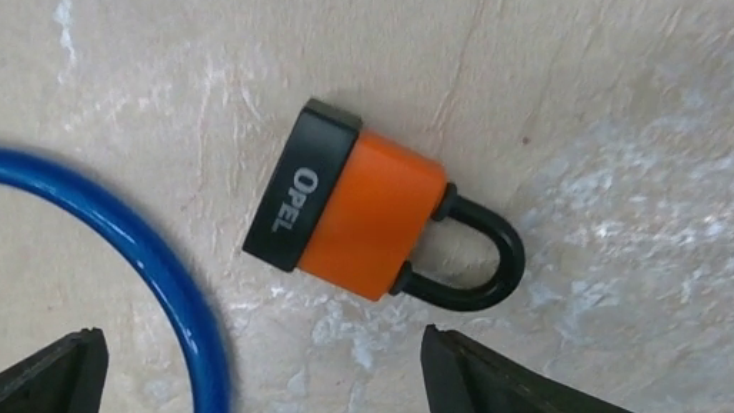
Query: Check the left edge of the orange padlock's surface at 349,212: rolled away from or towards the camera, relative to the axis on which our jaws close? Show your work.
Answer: Normal (right, down, forward): [-0.05, 0.35, -0.93]
Line between the fingertips: [0.99, 0.00, 0.15]
Result: away from the camera
